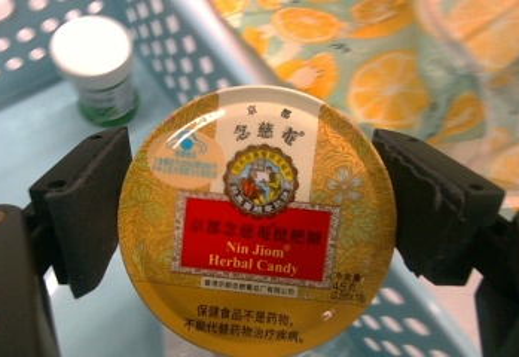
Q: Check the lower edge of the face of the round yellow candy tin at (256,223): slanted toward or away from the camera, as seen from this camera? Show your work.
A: Normal (right, down, forward): (0.06, 0.07, -1.00)
Result: Away.
